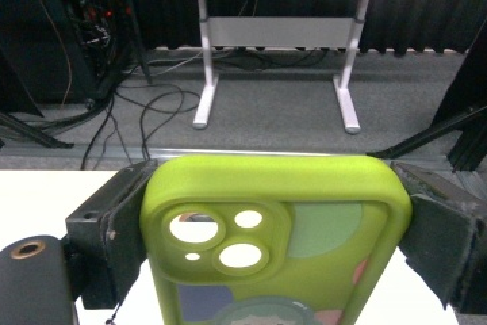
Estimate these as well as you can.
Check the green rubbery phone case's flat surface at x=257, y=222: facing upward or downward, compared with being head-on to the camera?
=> Downward.
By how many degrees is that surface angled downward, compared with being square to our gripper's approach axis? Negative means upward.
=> 13
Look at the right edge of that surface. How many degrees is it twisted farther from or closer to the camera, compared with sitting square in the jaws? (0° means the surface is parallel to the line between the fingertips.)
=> 3 degrees farther from the camera.
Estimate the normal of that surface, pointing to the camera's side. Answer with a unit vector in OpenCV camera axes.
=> x=0.06, y=0.51, z=-0.86
